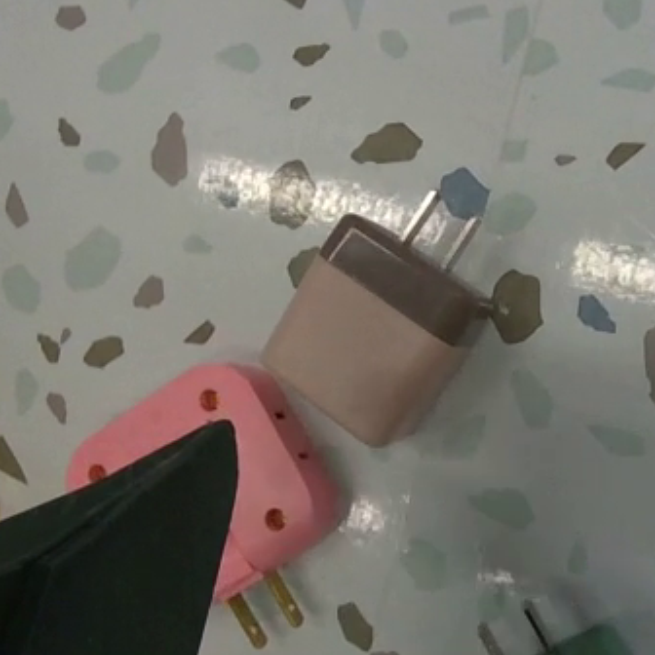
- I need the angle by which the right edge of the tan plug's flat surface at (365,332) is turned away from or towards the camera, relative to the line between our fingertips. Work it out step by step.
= Normal (right, down, forward): [-0.42, -0.01, -0.91]
Line between the fingertips: [0.98, 0.00, -0.17]
Result: 15° towards
